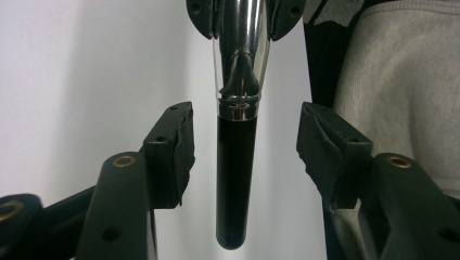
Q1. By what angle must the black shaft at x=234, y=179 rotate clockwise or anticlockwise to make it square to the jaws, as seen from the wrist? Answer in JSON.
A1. {"turn": "anticlockwise", "degrees": 1}

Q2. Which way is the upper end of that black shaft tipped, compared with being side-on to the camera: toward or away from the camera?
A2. Toward

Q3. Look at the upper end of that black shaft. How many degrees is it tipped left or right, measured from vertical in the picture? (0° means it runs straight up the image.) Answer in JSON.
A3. {"direction": "right", "degrees": 2}

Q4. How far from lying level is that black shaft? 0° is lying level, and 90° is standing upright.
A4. 39°

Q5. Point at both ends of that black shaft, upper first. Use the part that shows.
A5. x=237, y=117 and x=231, y=248

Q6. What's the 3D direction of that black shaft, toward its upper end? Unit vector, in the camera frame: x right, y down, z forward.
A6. (0.03, -0.92, -0.39)

